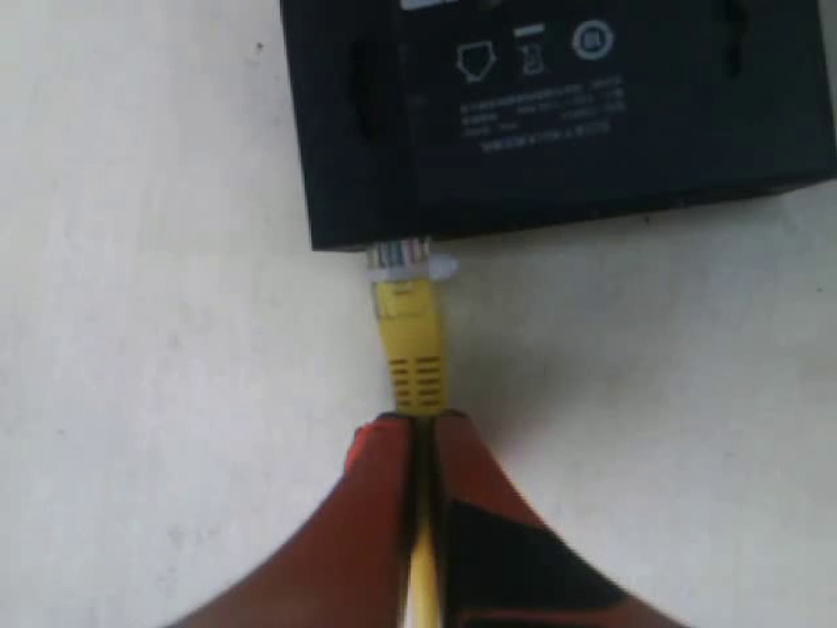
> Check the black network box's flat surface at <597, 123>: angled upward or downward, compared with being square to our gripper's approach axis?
upward
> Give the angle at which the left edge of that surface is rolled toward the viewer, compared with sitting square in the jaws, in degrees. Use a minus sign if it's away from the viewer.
-10
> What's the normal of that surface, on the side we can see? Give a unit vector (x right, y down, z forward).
(-0.18, 0.09, -0.98)
